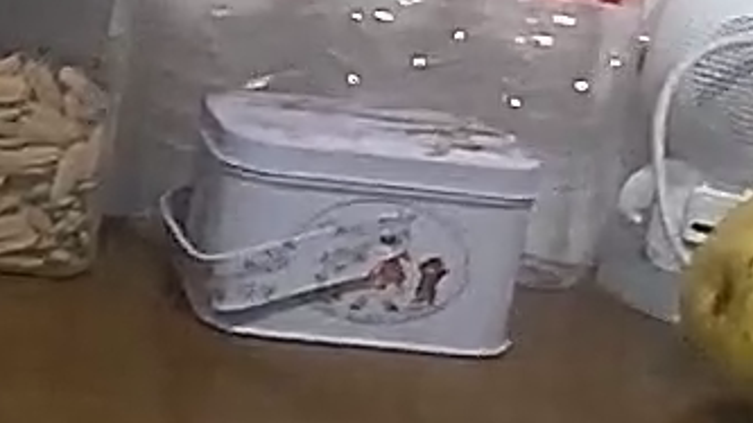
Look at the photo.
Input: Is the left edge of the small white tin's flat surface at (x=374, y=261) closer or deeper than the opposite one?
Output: closer
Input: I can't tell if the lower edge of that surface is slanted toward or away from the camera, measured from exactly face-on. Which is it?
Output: away from the camera
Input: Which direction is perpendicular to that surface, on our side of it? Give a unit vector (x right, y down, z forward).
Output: [0.28, 0.22, -0.93]
